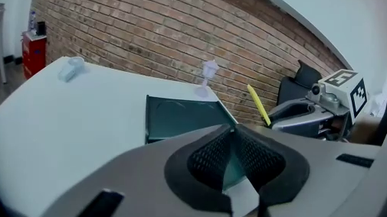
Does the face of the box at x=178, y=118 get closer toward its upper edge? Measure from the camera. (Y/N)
N
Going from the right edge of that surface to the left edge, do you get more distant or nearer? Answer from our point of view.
nearer
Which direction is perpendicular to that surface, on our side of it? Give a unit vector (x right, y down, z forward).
(0.28, -0.74, -0.61)
